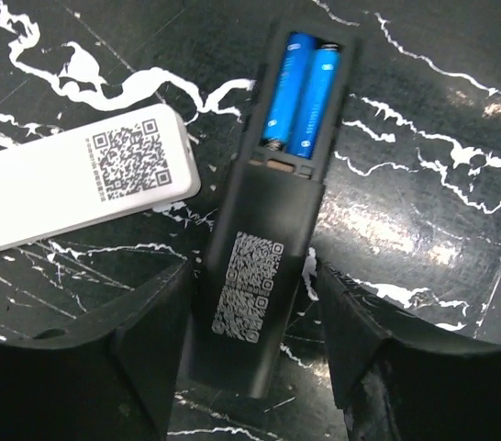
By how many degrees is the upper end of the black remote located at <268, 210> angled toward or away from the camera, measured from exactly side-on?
3° away from the camera

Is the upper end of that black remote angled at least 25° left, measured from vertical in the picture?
nope

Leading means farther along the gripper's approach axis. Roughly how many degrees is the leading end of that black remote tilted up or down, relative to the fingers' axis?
41° up

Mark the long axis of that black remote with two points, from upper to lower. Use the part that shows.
<324, 22> and <214, 390>

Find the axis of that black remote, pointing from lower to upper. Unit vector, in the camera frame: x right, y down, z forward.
(0.29, -0.96, 0.00)

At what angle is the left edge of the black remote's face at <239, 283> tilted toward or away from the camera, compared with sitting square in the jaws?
4° away from the camera

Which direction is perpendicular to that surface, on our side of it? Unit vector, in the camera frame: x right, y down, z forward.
(-0.08, 0.02, -1.00)

